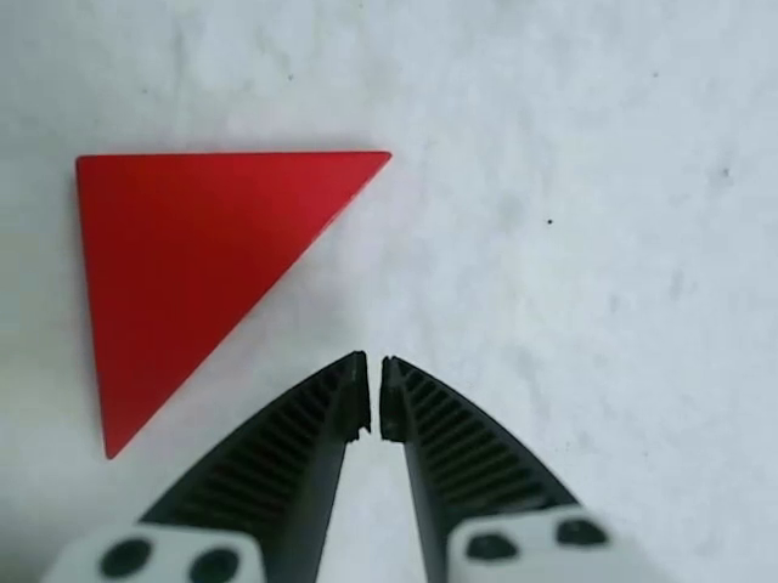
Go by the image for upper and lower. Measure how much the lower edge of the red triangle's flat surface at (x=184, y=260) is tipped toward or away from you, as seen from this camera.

away from me by 4°

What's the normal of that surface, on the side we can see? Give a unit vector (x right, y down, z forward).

(0.13, 0.13, -0.98)

